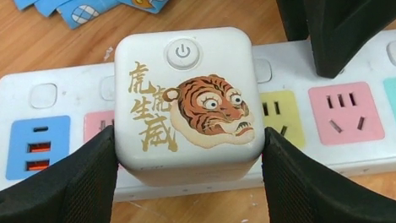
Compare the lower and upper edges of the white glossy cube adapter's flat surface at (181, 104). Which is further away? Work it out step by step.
Normal (right, down, forward): x=0.03, y=-0.33, z=-0.95
Result: The upper edge
